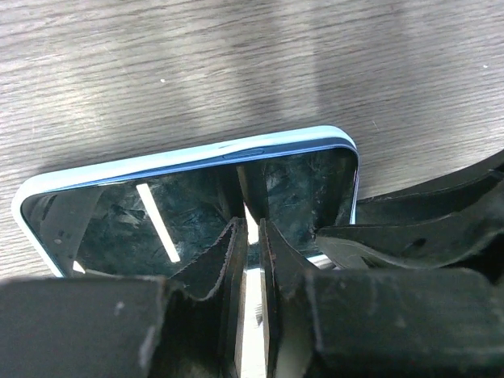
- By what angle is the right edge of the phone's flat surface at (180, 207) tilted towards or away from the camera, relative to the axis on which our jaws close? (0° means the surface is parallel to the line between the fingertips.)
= away by 6 deg
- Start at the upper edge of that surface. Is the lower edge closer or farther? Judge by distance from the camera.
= farther
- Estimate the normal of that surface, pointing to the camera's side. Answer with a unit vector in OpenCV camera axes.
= [0.10, 0.51, -0.85]
